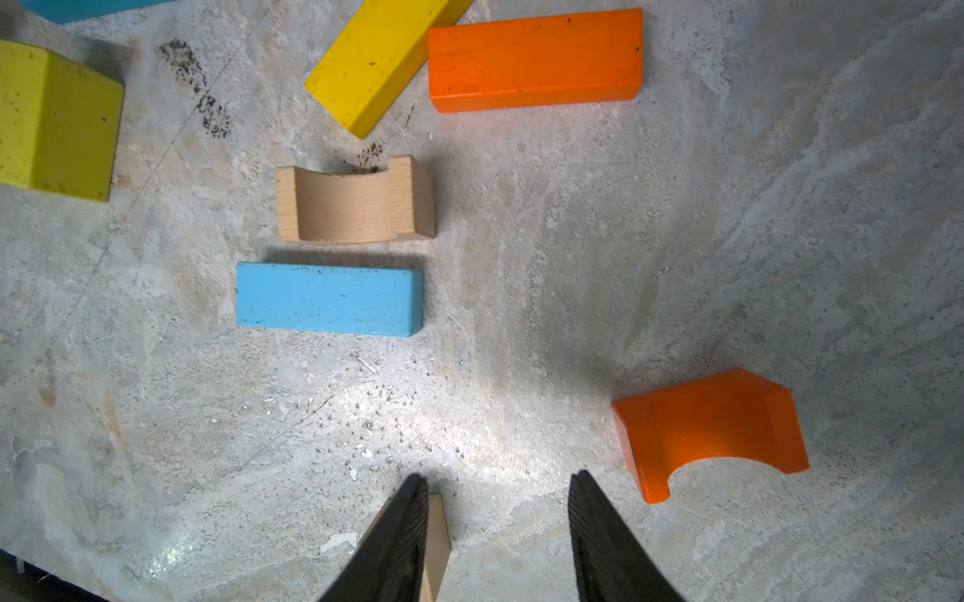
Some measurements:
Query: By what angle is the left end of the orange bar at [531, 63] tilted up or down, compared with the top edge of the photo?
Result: 6 degrees down
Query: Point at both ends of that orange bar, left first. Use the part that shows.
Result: [427, 74] and [645, 52]
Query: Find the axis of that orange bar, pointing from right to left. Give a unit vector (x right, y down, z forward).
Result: [-0.99, 0.03, 0.11]
